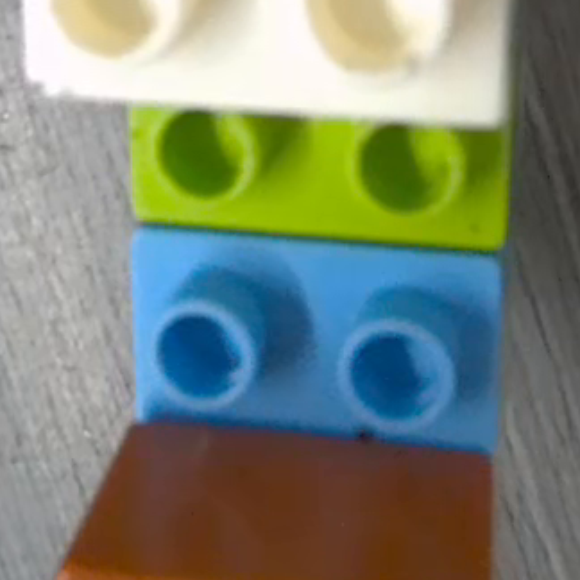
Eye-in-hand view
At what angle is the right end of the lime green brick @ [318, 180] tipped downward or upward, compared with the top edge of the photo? Down by 7 deg
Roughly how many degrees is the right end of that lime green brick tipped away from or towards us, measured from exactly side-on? Towards by 5 deg
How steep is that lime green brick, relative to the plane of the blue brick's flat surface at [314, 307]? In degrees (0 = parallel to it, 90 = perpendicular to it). 2 deg
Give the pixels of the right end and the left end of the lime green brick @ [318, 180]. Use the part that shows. [509, 202] and [126, 158]
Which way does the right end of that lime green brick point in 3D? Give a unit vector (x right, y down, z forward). [0.99, 0.11, -0.09]
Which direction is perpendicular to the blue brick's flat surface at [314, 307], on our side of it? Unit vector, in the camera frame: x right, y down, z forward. [-0.16, 0.48, -0.86]
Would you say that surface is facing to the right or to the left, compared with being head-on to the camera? Left
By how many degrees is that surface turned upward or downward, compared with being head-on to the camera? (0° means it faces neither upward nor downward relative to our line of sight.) Down by 30 deg
